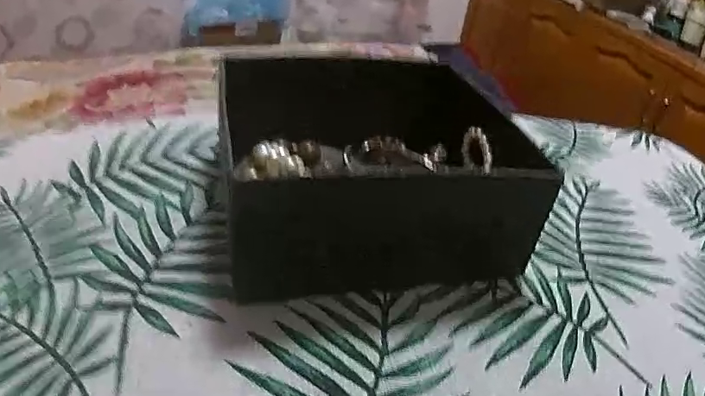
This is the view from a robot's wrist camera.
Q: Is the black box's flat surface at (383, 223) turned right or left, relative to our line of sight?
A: Right
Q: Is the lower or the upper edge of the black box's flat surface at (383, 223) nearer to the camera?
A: Upper
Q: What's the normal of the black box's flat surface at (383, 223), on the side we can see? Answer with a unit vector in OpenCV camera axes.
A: [0.24, 0.57, -0.79]
